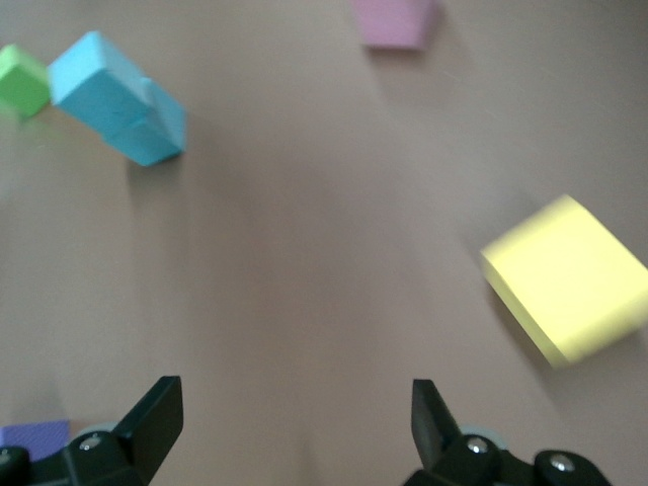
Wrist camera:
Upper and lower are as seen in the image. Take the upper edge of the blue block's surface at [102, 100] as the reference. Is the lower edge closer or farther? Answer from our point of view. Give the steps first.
Normal (right, down, forward): x=0.36, y=0.85, z=-0.38
Result: Farther

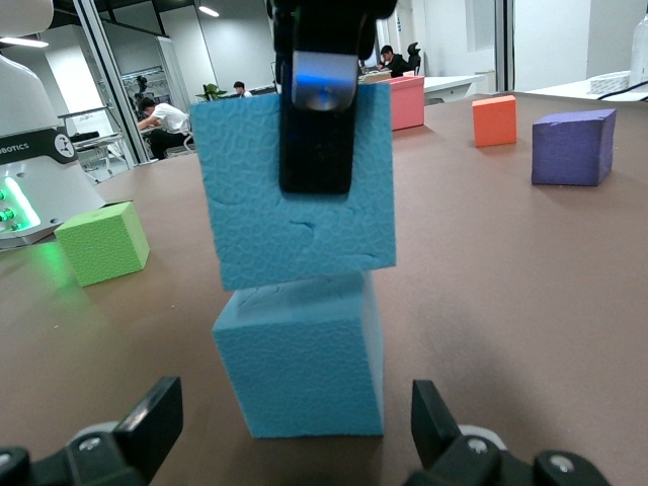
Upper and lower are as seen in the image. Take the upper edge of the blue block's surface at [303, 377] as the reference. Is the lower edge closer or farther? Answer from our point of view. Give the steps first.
Normal (right, down, forward): x=-0.14, y=0.39, z=-0.91
Result: Farther

